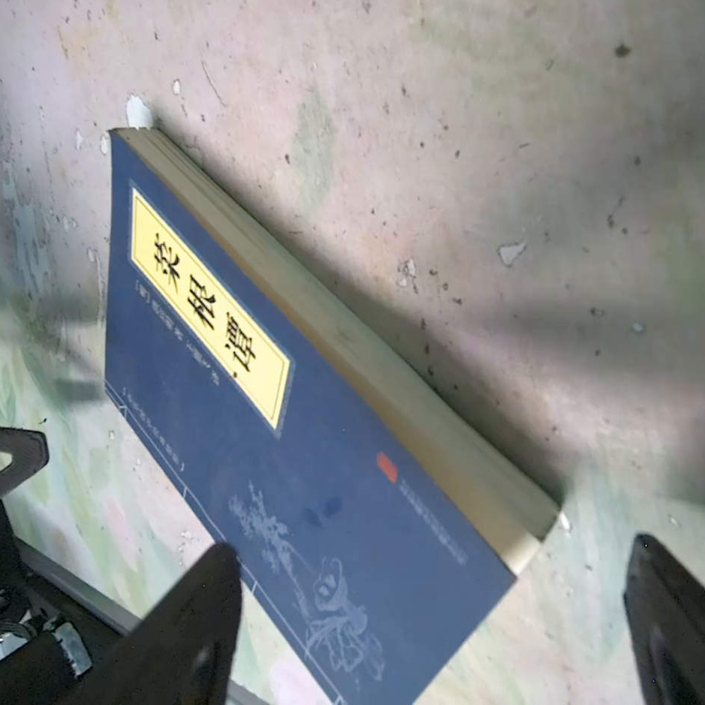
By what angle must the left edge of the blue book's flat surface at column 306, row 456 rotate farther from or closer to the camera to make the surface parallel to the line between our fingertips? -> Turn it 37° closer to the camera
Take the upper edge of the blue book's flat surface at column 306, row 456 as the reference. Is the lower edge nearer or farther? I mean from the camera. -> Farther
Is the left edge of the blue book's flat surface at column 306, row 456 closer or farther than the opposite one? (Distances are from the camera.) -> Farther
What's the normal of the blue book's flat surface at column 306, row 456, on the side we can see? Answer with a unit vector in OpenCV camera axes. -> x=-0.70, y=0.34, z=-0.63
